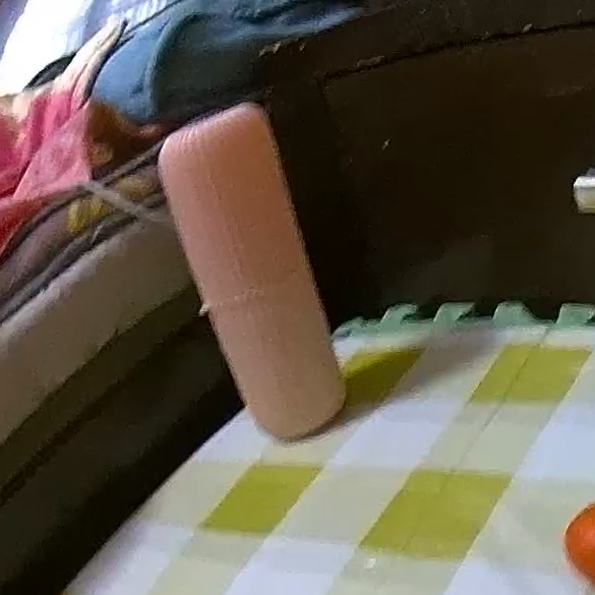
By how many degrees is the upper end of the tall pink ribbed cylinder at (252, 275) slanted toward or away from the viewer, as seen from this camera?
15° toward

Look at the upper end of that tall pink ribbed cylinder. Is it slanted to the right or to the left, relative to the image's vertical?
left

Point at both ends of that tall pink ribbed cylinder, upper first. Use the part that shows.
(203, 119) and (311, 432)

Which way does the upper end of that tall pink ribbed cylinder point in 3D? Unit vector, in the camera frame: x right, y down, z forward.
(-0.34, -0.89, -0.29)

